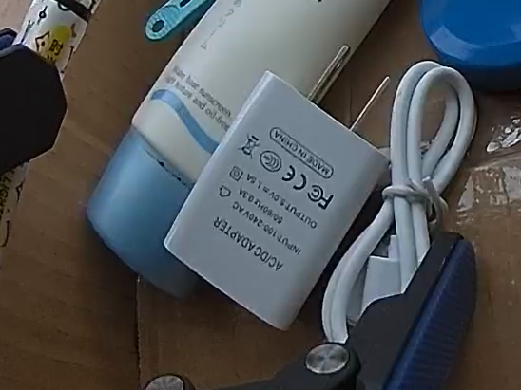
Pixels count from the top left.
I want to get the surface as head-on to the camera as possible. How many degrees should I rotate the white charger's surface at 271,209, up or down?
turn it up by 2 degrees
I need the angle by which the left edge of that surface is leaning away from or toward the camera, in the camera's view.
away by 8 degrees
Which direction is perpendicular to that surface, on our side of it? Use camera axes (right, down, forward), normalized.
(-0.16, 0.02, -0.99)
